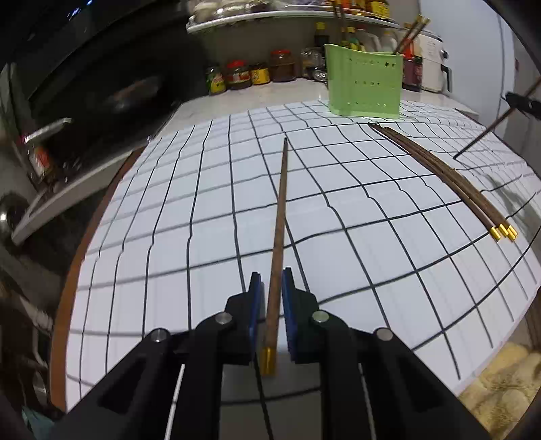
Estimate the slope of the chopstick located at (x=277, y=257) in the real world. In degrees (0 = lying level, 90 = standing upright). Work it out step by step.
Ends: upper (x=286, y=137); lower (x=267, y=375)
Axis, lower to upper (right, down, forward): x=0.09, y=-0.70, z=0.71
Up: x=-0.13, y=-0.69, z=-0.71
Result: 2 degrees.
